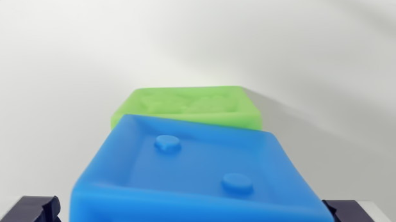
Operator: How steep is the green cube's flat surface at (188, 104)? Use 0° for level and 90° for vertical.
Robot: 87°.
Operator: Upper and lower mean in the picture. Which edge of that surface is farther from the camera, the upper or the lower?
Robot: Upper.
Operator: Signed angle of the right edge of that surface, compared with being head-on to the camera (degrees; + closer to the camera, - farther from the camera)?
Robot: 2
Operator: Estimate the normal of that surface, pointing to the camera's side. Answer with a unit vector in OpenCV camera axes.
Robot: [0.00, -0.96, -0.29]
